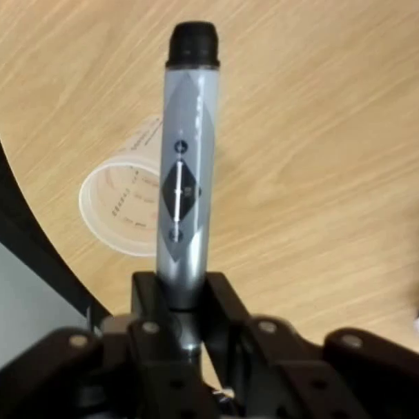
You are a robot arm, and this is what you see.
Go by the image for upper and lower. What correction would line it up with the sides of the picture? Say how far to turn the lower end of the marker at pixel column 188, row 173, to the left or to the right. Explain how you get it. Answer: Ends: lower column 177, row 310; upper column 199, row 22
Result: turn it right by 4 degrees
